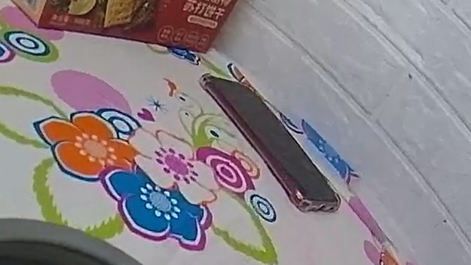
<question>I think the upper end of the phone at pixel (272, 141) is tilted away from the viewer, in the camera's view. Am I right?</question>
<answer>Yep</answer>
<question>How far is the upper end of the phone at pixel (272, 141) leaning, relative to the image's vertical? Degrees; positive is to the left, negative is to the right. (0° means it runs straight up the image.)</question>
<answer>38</answer>
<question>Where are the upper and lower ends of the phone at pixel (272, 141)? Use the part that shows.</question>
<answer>(211, 69) and (328, 218)</answer>
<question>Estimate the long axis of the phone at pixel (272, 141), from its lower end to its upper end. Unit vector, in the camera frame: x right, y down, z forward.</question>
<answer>x=-0.56, y=-0.67, z=0.48</answer>
